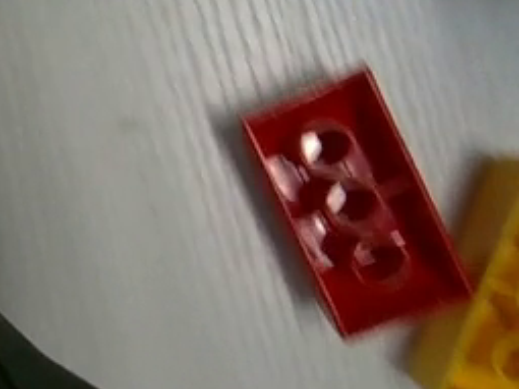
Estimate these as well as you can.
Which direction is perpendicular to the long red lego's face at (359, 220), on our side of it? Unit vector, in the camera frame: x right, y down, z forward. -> x=0.10, y=0.13, z=-0.99
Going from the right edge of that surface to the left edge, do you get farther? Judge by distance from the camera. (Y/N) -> N
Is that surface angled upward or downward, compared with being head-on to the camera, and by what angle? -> downward by 9 degrees
